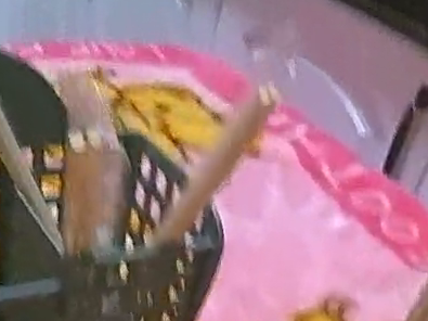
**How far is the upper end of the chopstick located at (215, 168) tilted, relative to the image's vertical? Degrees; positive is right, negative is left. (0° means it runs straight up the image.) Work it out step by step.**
Ends: upper (273, 86); lower (157, 249)
Result: 35

